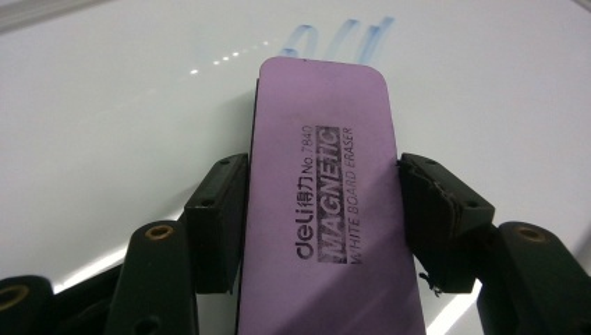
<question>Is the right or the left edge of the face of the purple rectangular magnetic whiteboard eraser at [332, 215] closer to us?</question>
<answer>The left edge.</answer>
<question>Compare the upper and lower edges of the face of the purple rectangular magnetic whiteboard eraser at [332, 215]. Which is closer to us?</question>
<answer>The lower edge.</answer>
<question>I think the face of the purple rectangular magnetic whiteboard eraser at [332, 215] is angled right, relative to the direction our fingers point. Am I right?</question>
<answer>Yes.</answer>
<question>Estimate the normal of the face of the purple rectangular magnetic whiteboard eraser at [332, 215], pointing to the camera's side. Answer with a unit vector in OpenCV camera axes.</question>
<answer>(0.12, -0.42, -0.90)</answer>
